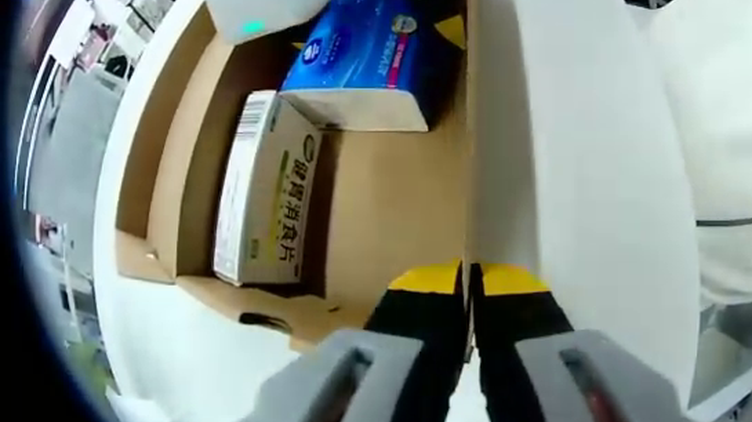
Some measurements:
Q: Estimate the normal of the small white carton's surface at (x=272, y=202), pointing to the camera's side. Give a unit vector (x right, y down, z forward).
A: [0.92, 0.06, -0.39]
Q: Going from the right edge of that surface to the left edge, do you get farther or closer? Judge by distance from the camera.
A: Closer
